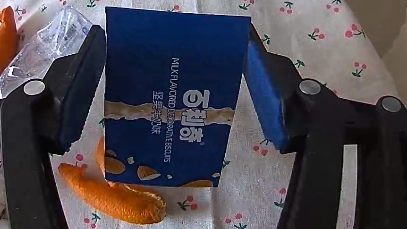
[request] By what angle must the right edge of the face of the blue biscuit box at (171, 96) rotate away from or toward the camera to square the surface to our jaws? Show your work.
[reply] Normal (right, down, forward): [0.09, 0.53, -0.84]
Line between the fingertips: [0.99, -0.03, 0.10]
Result: 0°
